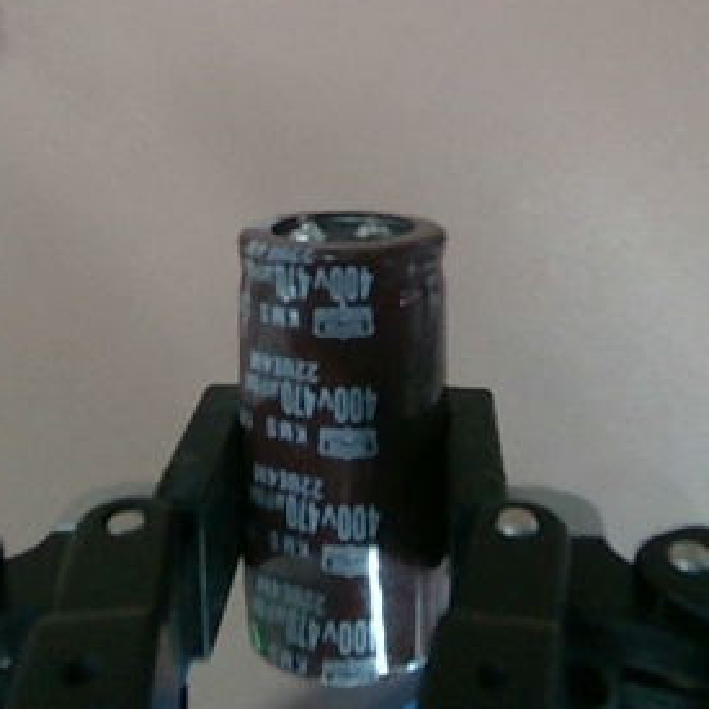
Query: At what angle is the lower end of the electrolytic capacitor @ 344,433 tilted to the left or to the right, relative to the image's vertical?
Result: to the left by 1 deg
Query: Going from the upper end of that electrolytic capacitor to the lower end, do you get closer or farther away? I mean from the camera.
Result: farther away
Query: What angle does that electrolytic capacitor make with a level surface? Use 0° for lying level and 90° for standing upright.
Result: 8 deg
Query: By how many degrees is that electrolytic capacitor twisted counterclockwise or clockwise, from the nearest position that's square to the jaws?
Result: clockwise by 3 deg
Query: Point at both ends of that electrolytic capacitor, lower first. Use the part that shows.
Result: 338,684 and 348,213
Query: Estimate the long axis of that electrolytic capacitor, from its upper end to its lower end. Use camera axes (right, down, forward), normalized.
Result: (-0.02, 0.96, 0.28)
